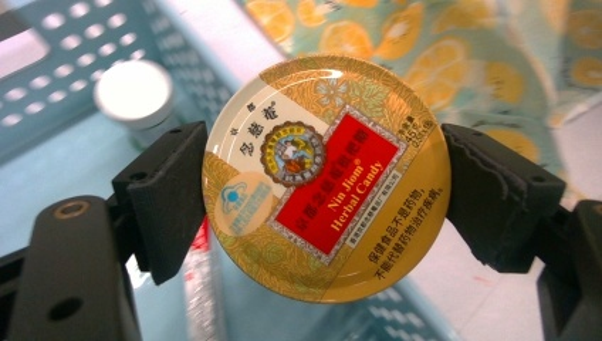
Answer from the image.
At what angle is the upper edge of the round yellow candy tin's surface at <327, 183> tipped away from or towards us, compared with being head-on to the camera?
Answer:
Towards by 4 degrees.
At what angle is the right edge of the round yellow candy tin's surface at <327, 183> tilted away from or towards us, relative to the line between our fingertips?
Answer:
0 degrees.
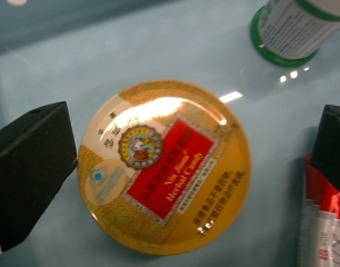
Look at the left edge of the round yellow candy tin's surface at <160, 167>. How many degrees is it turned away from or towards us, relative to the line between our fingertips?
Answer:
Towards by 1 degree.
